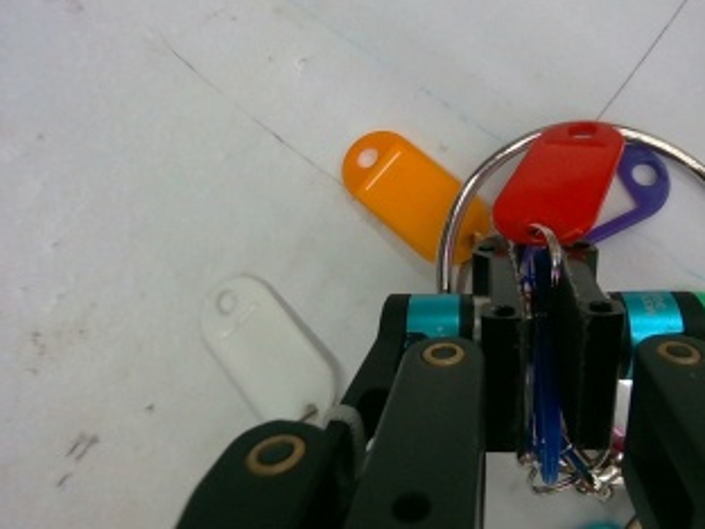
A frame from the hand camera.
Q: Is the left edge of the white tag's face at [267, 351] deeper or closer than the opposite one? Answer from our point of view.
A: deeper
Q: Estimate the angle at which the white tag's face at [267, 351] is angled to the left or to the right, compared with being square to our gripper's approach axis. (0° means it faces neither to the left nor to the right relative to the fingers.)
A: 6 degrees left
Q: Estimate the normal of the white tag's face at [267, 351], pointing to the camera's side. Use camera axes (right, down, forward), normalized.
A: x=-0.32, y=-0.16, z=-0.93
